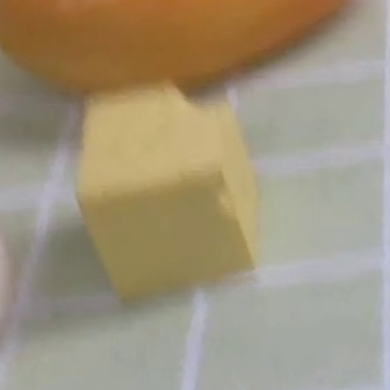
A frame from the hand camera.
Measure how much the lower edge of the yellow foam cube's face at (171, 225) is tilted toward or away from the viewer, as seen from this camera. away from the viewer by 40°
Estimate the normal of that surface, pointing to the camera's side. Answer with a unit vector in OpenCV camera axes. x=-0.02, y=0.63, z=-0.78
